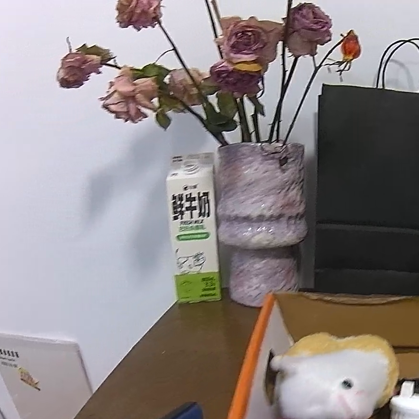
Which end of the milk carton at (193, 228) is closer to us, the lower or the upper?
upper
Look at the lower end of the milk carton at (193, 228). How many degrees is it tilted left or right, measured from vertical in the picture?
right by 3°
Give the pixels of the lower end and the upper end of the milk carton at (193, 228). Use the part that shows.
(198, 302) and (191, 154)
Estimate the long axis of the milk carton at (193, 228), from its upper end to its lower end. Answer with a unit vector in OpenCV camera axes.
[0.05, 0.99, 0.10]
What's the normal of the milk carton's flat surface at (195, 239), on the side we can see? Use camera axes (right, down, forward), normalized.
[-0.08, 0.10, -0.99]
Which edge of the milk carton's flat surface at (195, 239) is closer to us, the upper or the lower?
upper
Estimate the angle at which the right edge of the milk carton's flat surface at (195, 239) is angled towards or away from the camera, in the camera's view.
towards by 7°
